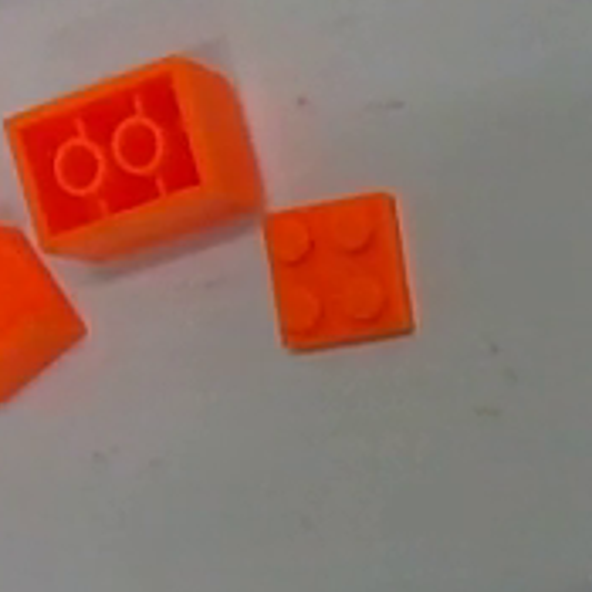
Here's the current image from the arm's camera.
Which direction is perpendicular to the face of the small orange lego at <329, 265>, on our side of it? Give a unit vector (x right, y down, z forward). [-0.50, -0.04, -0.86]
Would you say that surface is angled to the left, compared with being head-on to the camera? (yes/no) Yes.
